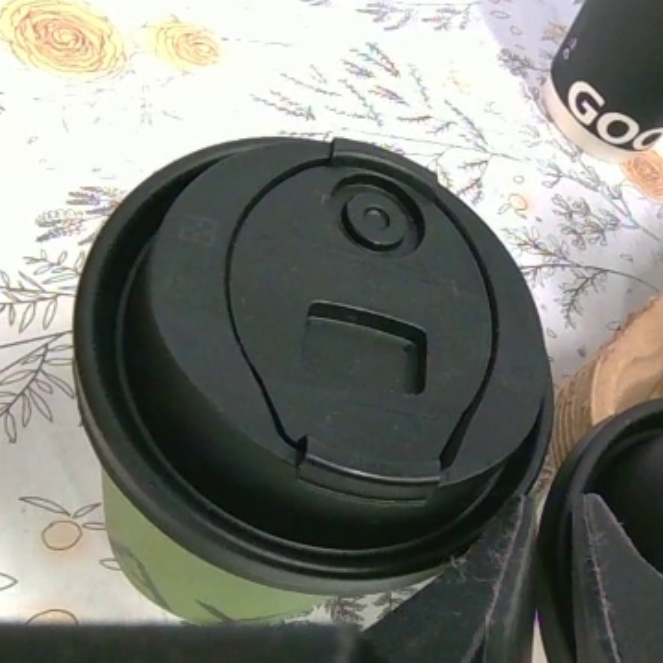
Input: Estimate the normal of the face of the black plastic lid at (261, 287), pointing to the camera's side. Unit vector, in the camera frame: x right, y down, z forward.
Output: [0.29, -0.49, -0.82]
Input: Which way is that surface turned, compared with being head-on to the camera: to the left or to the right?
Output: right
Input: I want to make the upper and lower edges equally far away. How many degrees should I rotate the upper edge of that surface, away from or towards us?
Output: turn it towards us by 33°
